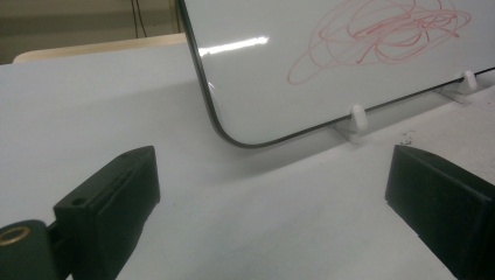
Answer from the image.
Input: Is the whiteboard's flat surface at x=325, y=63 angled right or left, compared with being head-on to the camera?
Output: Right
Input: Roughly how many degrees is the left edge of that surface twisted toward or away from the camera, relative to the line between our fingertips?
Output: Toward by 22°
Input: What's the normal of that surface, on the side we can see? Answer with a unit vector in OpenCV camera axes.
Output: x=0.38, y=-0.01, z=-0.92
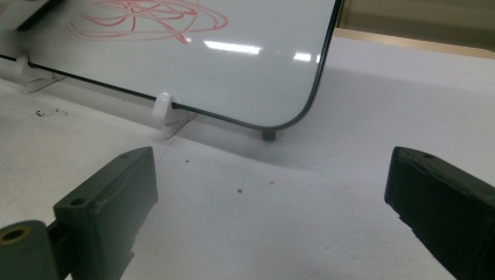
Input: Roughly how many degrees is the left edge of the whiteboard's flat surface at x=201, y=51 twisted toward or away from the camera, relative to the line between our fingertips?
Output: Away by 19°
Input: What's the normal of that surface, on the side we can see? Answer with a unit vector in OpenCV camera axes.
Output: x=-0.32, y=-0.01, z=-0.95
